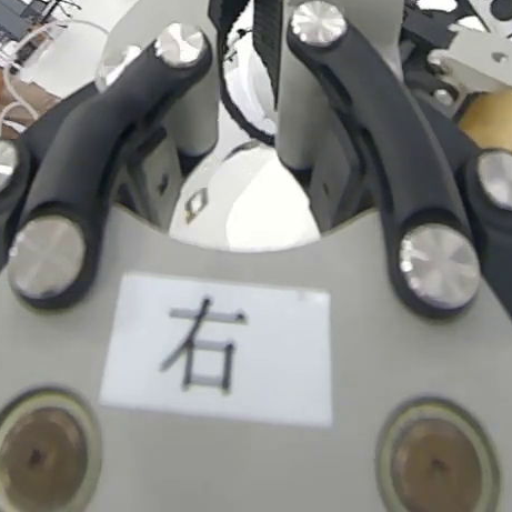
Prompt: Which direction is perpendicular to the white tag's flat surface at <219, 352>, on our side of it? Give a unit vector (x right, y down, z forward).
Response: (0.05, -0.24, -0.97)

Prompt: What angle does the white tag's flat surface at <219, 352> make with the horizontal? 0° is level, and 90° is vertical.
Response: 54°

